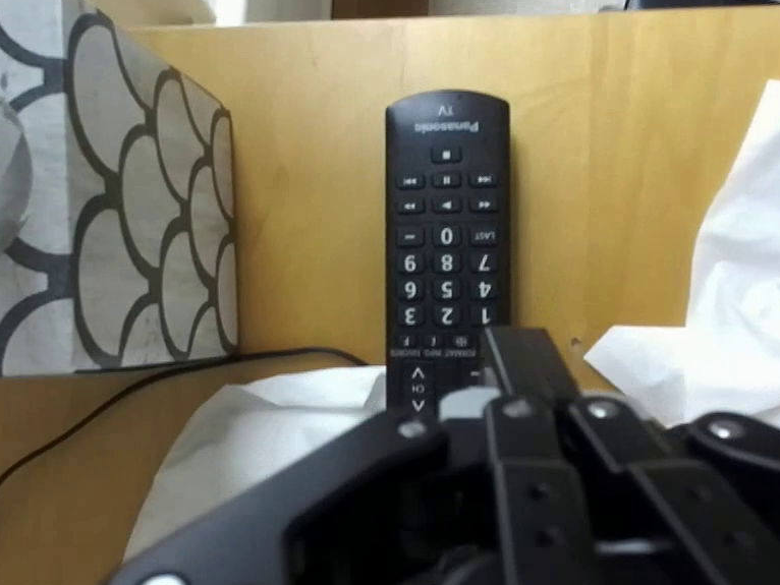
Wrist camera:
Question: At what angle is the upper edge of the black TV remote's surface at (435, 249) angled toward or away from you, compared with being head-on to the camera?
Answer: 4° away.

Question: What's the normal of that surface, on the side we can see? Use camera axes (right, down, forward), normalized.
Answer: (-0.18, -0.02, -0.98)

